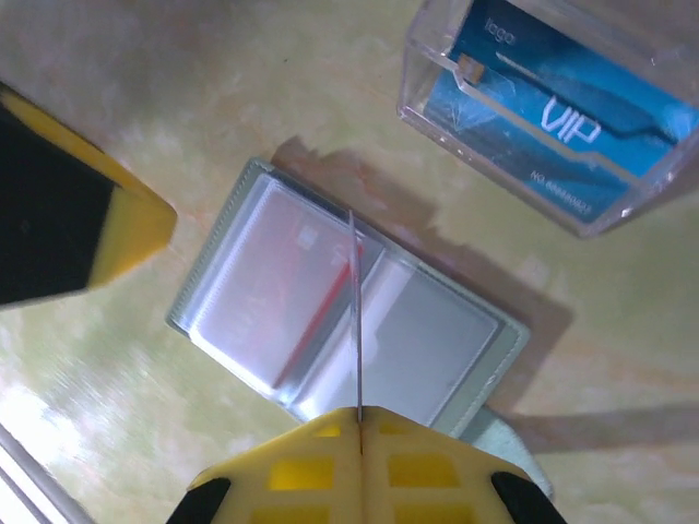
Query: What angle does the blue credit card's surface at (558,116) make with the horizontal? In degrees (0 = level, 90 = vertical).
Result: 44 deg
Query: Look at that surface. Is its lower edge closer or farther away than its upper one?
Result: farther away
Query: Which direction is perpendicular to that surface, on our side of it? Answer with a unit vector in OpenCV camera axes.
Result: (-0.60, 0.57, -0.56)
